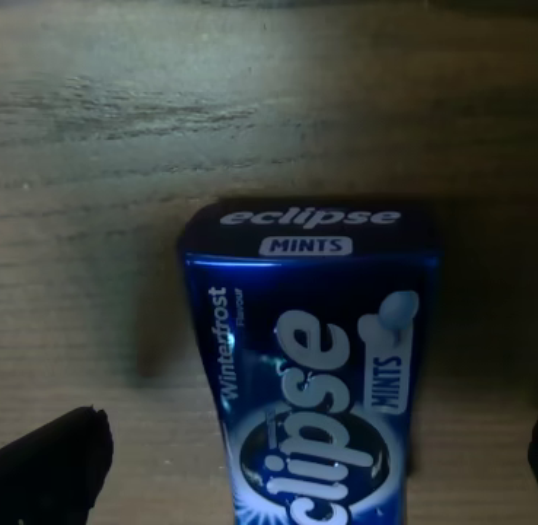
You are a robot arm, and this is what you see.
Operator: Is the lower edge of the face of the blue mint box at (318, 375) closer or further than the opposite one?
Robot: further
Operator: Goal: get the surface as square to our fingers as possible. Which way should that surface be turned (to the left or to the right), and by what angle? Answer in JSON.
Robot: {"turn": "right", "degrees": 1}
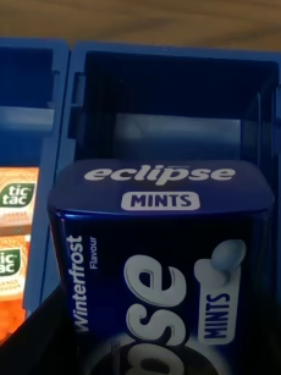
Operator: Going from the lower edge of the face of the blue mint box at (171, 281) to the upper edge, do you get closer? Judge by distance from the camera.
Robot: yes
